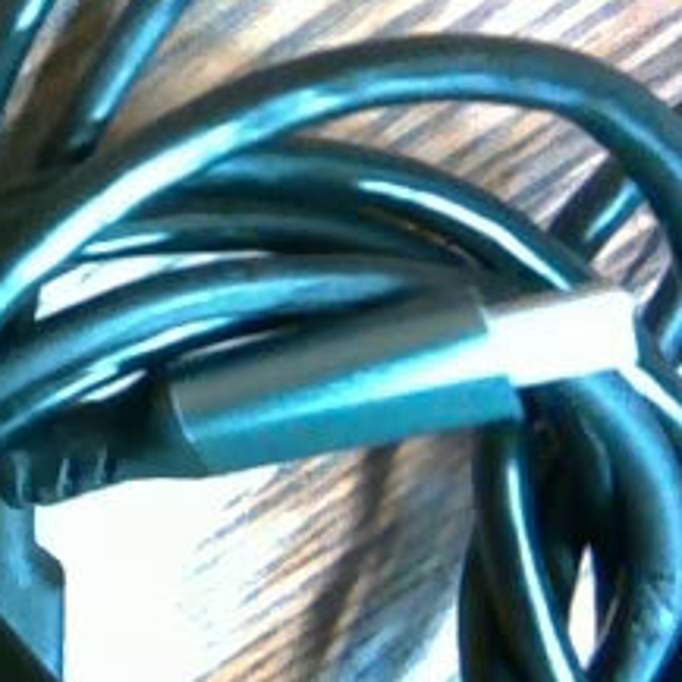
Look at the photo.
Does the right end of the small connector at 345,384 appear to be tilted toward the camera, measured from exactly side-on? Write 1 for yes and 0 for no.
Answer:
0
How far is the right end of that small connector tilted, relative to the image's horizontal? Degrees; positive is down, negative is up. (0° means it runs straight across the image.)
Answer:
-14
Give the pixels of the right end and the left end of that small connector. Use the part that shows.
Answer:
637,311 and 107,444
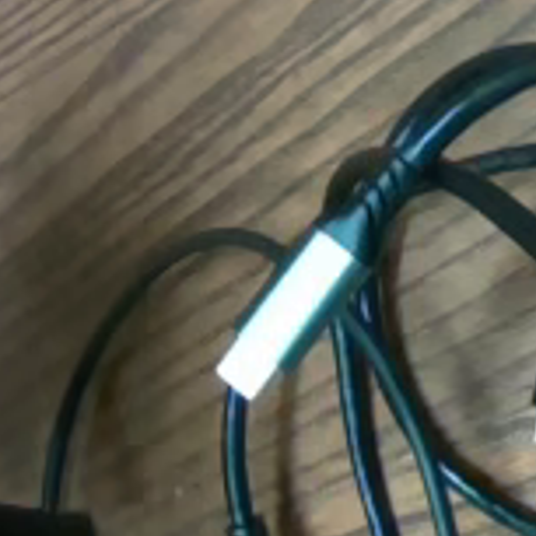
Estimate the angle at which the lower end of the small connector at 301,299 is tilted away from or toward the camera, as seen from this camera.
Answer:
21 degrees away
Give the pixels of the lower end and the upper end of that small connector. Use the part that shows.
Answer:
230,388 and 369,213
